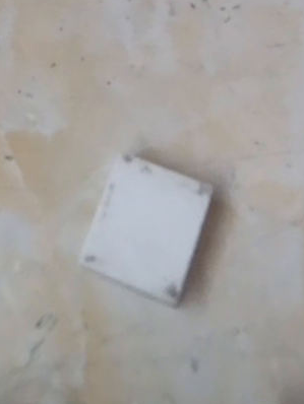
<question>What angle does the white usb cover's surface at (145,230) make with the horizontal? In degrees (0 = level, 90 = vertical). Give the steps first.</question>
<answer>Normal (right, down, forward): x=0.02, y=-0.20, z=-0.98
Up: x=0.06, y=-0.20, z=-0.98
Result: 3°</answer>
